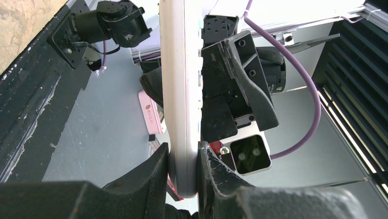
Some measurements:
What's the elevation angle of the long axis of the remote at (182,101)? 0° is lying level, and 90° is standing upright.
12 degrees
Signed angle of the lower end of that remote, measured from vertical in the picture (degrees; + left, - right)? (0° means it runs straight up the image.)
-1
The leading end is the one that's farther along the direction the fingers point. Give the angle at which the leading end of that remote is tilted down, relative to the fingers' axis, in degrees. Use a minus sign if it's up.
-61
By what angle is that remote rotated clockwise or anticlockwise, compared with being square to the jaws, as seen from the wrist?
0 degrees
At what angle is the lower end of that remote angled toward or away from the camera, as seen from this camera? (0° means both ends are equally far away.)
20 degrees away from the camera
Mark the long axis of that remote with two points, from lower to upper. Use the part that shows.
(184,197) and (181,0)
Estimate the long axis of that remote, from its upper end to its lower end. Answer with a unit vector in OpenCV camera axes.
x=0.00, y=0.95, z=0.31
